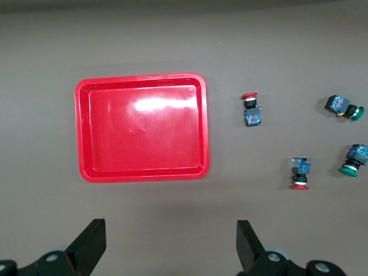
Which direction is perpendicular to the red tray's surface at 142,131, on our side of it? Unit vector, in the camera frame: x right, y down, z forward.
x=-0.04, y=0.03, z=-1.00
